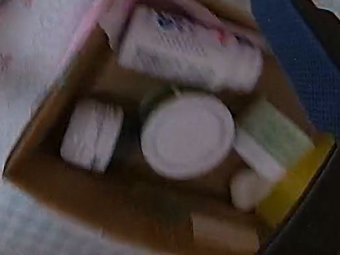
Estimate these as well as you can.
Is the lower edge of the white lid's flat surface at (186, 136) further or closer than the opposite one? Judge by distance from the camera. Further.
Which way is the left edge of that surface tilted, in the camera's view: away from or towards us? Towards us.
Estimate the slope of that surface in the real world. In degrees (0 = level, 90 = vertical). 1°.
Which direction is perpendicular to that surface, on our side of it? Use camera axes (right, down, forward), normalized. [0.17, 0.34, -0.92]
